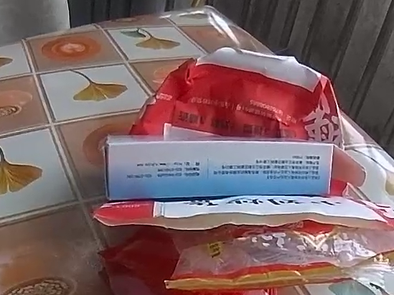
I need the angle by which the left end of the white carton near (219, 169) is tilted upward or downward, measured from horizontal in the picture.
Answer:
0°
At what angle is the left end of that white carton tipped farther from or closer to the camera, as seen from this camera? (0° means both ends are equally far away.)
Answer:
closer to the camera by 15°
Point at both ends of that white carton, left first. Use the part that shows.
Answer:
(104, 172) and (333, 171)
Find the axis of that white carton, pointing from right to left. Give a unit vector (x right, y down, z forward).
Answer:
x=-0.98, y=0.00, z=-0.19
